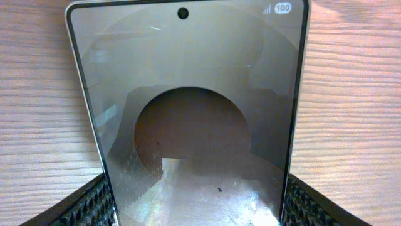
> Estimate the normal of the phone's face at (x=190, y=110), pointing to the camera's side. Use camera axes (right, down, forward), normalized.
[-0.01, 0.34, -0.94]
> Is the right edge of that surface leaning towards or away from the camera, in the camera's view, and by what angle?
Towards the camera by 4°
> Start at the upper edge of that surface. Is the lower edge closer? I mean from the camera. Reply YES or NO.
NO
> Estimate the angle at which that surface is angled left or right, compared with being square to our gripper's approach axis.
0°
